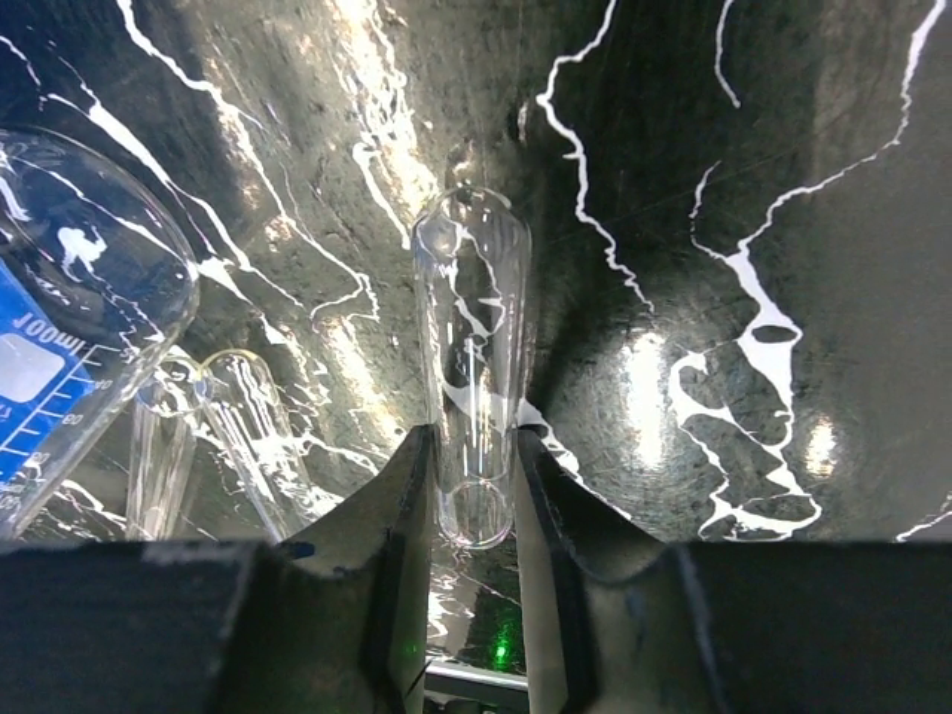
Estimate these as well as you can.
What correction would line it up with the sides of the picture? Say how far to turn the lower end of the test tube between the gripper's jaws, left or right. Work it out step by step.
Ends: lower (474,548); upper (468,186)
Result: turn it left by 1°
